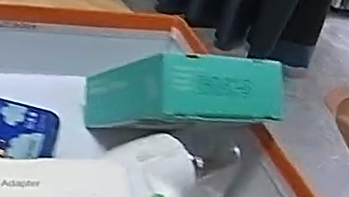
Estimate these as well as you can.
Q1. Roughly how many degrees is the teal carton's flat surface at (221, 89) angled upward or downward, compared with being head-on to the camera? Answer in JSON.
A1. {"direction": "up", "degrees": 5}

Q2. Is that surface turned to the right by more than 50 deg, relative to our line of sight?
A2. no

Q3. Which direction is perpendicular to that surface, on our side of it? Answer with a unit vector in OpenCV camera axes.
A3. [0.48, -0.06, -0.88]

